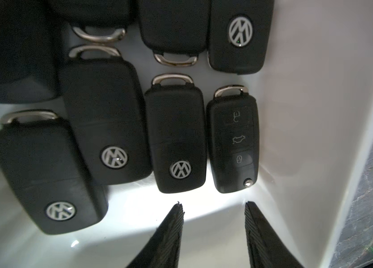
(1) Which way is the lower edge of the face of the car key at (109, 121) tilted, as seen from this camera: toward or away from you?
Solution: away
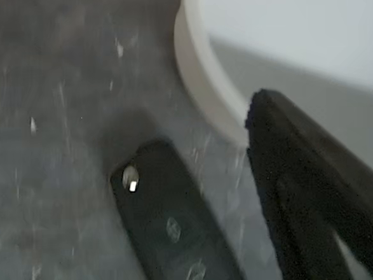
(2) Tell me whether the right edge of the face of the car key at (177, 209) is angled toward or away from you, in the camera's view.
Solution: away
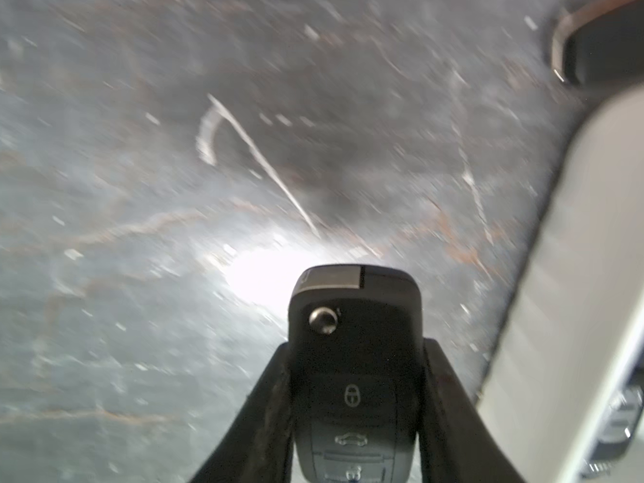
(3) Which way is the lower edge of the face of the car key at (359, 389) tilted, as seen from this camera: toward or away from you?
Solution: away
